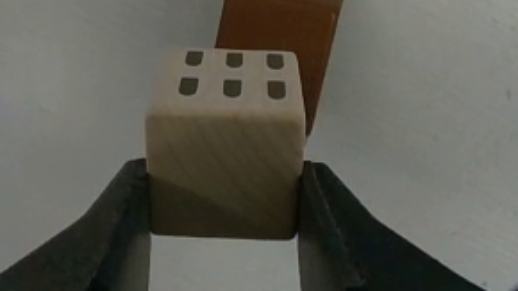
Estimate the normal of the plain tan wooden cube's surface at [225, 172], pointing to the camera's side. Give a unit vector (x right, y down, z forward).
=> [0.01, 0.45, -0.89]
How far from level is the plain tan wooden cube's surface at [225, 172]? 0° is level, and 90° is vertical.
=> 12°
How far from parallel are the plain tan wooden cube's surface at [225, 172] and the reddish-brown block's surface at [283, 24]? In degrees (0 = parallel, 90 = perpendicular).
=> 7°
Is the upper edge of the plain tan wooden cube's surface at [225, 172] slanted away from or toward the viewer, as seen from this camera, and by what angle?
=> 29° toward the viewer
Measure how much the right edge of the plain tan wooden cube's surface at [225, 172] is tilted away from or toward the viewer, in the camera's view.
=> 2° toward the viewer
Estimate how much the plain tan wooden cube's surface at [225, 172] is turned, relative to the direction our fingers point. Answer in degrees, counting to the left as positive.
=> 1
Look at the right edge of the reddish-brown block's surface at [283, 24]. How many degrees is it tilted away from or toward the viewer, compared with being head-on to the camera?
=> 3° toward the viewer
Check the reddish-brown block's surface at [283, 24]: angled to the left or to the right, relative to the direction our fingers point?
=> to the left
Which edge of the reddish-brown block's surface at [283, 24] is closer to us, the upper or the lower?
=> the upper edge
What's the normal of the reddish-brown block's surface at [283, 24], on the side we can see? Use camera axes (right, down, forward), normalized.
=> [-0.09, 0.37, -0.93]
